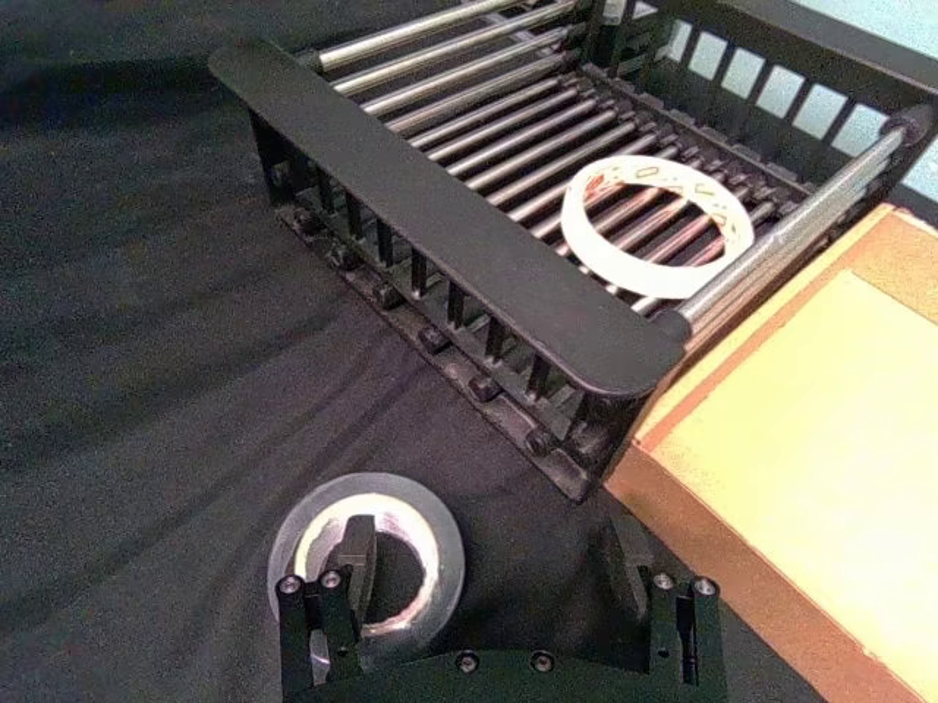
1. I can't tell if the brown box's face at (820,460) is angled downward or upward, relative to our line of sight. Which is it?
Up.
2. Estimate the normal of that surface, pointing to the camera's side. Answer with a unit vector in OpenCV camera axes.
[0.06, -0.61, -0.79]
